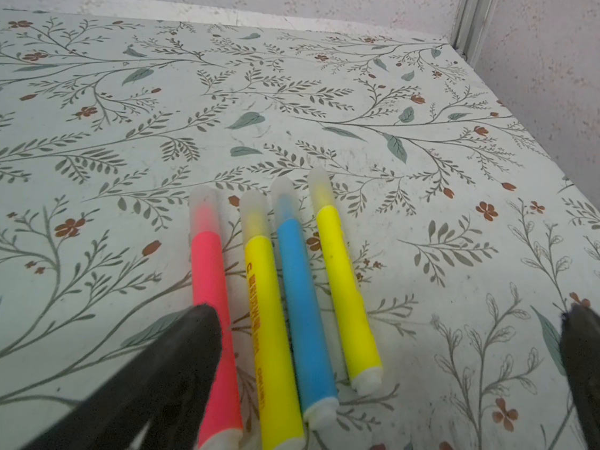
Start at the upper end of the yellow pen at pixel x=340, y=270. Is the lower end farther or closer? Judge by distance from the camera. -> Closer.
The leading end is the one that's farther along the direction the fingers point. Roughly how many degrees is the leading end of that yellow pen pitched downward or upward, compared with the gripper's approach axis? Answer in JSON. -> {"direction": "up", "degrees": 10}
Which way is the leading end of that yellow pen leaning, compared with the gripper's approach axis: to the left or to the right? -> Left.
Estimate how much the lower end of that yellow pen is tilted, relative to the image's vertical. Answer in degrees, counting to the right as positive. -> 13
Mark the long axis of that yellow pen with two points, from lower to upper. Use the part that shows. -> x=370, y=393 and x=315, y=167
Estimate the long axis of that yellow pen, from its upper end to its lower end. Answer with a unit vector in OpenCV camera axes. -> (0.15, 0.74, -0.65)
